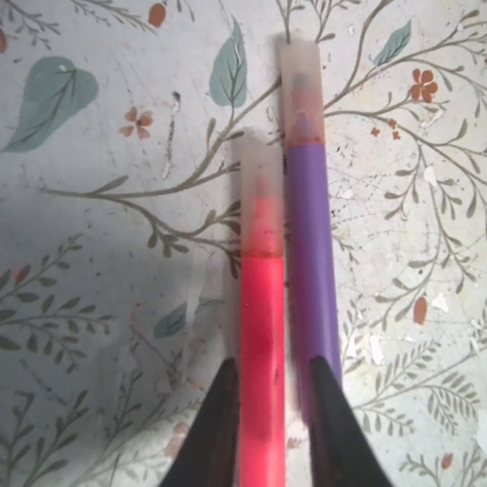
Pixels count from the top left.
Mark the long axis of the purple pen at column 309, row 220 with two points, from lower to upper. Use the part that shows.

column 322, row 422 and column 298, row 41

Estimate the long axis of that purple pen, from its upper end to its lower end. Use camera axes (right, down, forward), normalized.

x=0.06, y=0.99, z=0.09

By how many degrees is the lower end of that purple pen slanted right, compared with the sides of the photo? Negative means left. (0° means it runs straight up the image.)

4

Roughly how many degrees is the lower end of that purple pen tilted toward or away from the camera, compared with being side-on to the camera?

Away by 3°.

